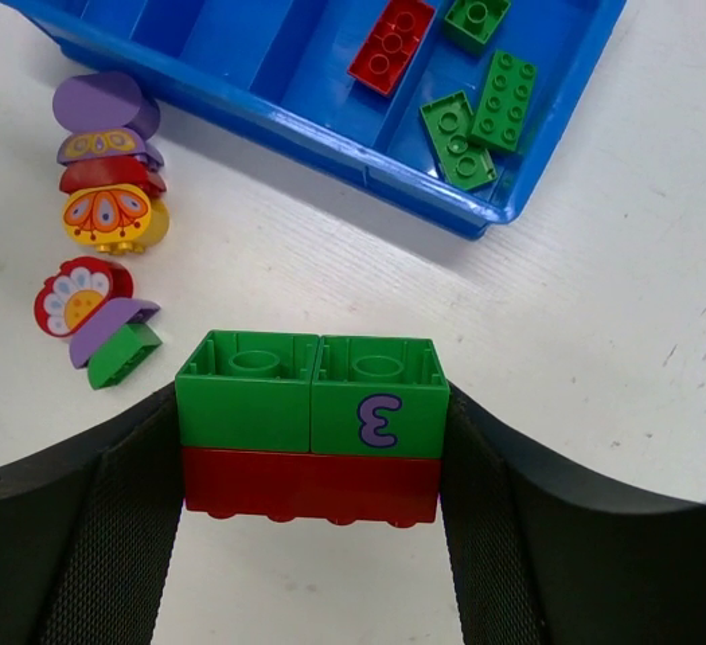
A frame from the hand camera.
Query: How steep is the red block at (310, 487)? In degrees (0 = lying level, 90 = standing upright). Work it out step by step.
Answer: Ends: right (440, 493); left (179, 480)
Axis, left to right (right, down, forward): x=1.00, y=0.04, z=0.01
Up: x=-0.05, y=0.00, z=-1.00
Result: 3°
